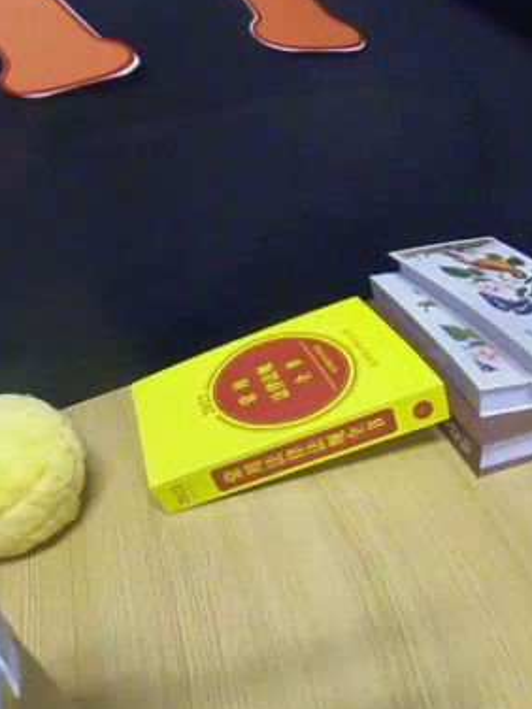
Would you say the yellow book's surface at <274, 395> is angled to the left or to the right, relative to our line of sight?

Left

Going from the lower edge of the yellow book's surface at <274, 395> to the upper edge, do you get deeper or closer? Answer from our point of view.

Deeper

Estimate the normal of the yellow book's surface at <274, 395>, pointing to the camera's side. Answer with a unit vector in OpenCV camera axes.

[-0.33, -0.78, -0.53]

